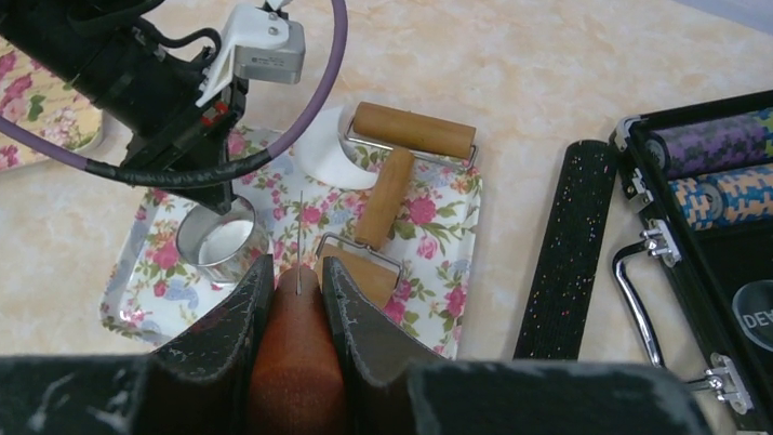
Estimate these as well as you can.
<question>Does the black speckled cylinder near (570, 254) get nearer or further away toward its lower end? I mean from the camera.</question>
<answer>Nearer</answer>
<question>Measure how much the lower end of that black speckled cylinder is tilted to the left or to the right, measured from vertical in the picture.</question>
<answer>To the left by 13°</answer>
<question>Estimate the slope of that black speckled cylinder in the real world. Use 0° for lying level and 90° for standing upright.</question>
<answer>1°</answer>
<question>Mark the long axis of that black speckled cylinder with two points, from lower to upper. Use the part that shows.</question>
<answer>(543, 368) and (595, 140)</answer>
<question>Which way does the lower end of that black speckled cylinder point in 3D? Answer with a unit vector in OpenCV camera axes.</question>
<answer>x=-0.33, y=0.87, z=-0.36</answer>
